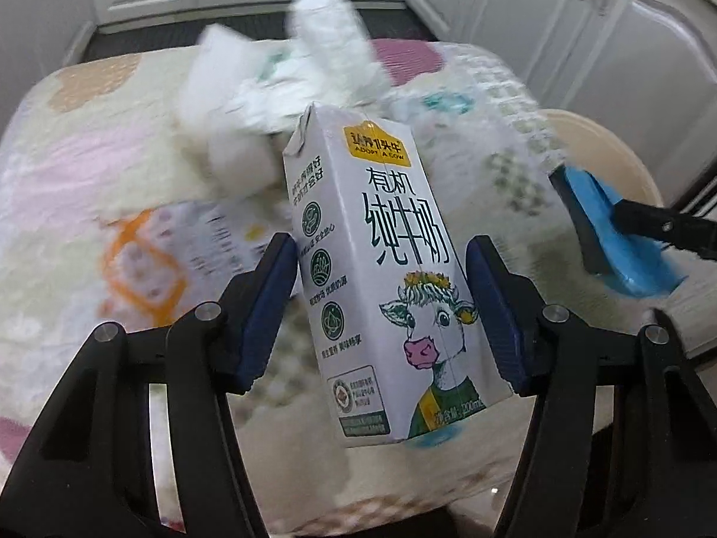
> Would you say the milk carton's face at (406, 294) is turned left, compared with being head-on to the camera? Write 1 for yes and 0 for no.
0
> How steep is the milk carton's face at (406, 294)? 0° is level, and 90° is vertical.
17 degrees
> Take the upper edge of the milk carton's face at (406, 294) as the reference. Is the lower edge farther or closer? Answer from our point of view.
closer
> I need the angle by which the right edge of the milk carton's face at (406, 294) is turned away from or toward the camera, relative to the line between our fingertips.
away from the camera by 27 degrees
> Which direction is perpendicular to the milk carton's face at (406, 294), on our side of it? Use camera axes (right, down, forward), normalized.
(0.42, -0.38, -0.83)
